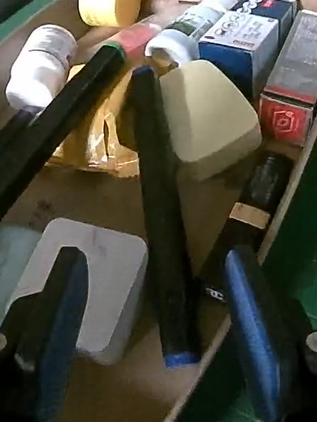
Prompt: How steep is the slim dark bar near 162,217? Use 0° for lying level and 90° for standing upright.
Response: 6 degrees.

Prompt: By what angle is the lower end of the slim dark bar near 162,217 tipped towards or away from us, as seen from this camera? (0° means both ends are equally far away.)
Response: Towards us by 33 degrees.

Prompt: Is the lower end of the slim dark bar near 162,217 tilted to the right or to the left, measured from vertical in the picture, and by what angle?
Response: To the right by 8 degrees.

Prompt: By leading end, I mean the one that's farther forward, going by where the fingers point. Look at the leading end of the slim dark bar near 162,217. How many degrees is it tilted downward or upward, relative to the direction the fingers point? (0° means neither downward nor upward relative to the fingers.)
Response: Upward by 38 degrees.

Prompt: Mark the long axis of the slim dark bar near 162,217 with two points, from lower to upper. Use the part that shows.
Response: 184,365 and 141,67

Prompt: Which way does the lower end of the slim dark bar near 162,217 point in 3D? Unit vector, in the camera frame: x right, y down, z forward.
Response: [0.12, 0.86, -0.50]

